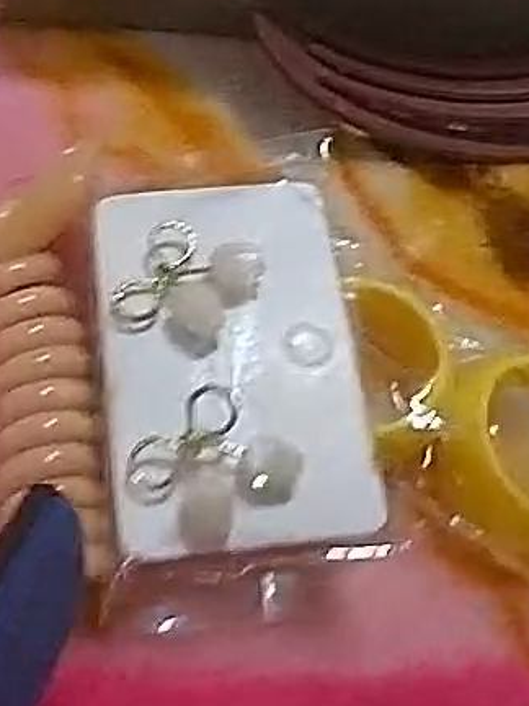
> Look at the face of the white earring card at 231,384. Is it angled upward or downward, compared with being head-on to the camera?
Upward.
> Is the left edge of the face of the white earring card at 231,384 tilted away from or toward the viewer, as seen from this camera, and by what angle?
5° toward the viewer.
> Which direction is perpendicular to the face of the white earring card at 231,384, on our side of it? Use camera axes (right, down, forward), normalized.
(0.12, -0.43, -0.89)
